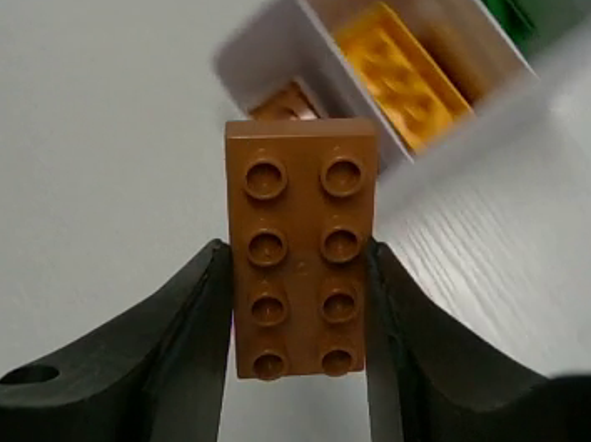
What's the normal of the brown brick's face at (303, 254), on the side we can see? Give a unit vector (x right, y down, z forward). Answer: x=0.05, y=0.45, z=-0.89
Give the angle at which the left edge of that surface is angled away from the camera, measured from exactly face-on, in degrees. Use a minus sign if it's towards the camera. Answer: -4
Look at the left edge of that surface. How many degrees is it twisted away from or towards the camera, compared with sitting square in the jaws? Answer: towards by 5 degrees
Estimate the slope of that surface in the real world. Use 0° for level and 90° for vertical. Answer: 38 degrees
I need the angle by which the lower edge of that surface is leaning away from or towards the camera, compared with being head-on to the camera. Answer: away by 30 degrees
